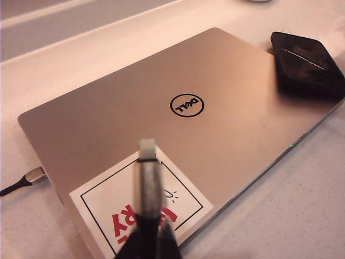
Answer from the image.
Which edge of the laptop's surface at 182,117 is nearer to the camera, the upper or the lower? lower
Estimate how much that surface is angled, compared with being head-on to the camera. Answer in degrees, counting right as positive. 0
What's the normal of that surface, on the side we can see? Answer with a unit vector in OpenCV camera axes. (-0.03, -0.65, -0.76)
